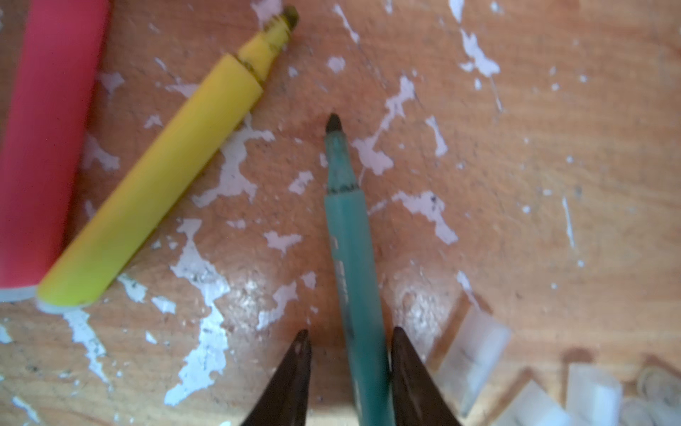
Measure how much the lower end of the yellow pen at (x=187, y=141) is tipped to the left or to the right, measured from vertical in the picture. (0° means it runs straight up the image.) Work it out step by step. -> Ends: lower (x=48, y=312); upper (x=295, y=8)
Result: Left by 39°.
